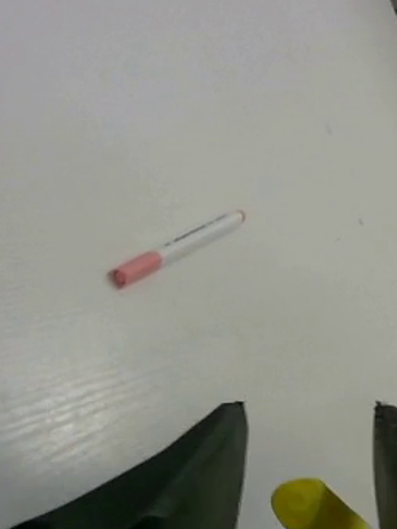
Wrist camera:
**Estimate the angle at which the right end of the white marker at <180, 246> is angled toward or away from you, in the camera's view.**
47 degrees away

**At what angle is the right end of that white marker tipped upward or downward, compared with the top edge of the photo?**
28 degrees up

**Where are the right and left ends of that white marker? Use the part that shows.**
<244, 213> and <113, 281>

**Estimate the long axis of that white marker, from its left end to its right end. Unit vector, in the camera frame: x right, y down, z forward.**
x=0.59, y=-0.35, z=0.73

